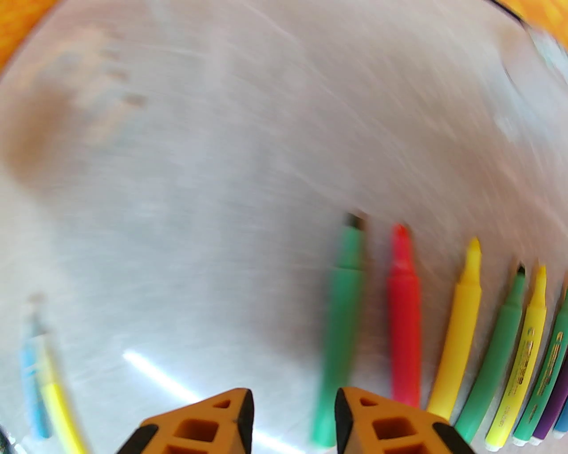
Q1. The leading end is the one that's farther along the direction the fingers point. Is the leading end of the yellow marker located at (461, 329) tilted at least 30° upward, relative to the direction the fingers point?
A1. Yes

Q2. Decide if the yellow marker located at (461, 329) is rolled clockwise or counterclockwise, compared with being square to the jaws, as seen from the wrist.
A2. Clockwise

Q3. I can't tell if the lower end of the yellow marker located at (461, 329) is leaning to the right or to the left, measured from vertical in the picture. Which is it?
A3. To the left

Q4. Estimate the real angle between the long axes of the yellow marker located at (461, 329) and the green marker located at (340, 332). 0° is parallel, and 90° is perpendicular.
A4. 7°

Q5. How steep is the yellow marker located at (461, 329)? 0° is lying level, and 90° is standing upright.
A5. 5°

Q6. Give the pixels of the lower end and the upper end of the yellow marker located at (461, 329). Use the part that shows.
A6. (436, 417) and (473, 237)

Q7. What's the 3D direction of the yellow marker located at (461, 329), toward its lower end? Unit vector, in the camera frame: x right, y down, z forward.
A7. (-0.24, 0.94, -0.24)

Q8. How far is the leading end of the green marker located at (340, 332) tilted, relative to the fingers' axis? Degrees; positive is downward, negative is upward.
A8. -55

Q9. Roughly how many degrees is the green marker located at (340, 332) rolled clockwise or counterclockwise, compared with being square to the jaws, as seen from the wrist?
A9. Clockwise by 10°

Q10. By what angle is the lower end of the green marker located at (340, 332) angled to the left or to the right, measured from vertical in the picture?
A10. To the left by 9°

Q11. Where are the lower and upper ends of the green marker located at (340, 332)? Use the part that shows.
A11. (319, 446) and (355, 214)

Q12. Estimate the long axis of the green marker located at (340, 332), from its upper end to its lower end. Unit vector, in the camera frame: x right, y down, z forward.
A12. (-0.14, 0.97, -0.18)

